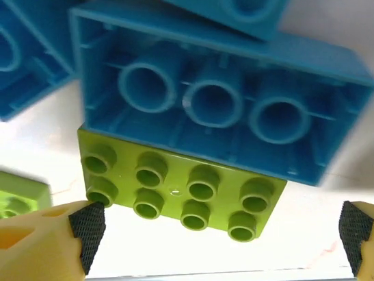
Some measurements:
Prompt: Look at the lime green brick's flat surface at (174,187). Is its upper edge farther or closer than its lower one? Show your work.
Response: Normal (right, down, forward): [-0.22, 0.62, -0.76]
Result: Closer

